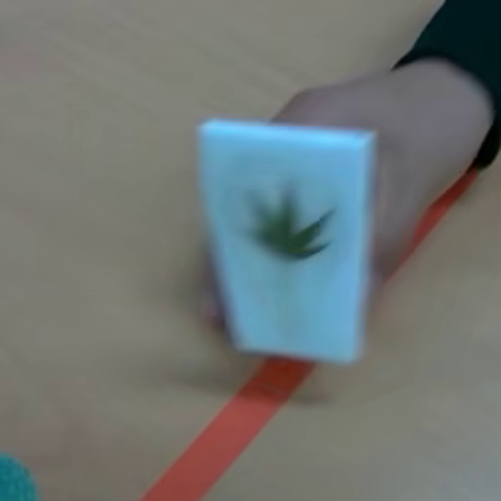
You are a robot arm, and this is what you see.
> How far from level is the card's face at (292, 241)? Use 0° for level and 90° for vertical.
68°
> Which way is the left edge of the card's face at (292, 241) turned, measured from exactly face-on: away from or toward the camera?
away
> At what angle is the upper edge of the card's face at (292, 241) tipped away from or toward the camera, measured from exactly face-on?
26° toward
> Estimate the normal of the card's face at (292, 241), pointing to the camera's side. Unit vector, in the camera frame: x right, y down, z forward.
(-0.24, 0.44, -0.87)
